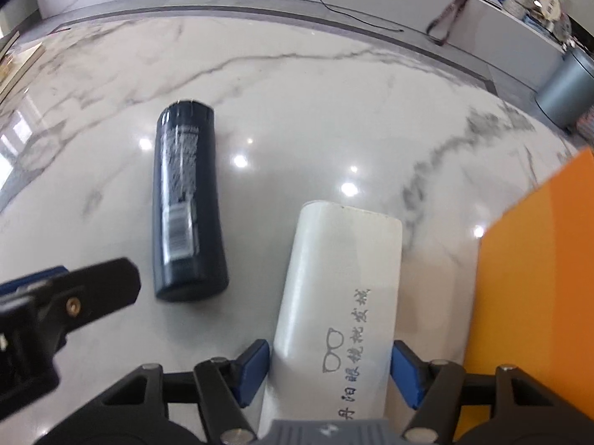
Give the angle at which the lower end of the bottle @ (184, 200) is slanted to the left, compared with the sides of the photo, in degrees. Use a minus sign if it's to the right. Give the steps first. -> Ends: lower (189, 301); upper (189, 100)
Result: 0
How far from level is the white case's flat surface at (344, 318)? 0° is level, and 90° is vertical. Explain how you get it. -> Normal (right, down, forward): [-0.01, -0.46, -0.89]
Up: [0.10, -0.47, -0.88]
Result: 6°.
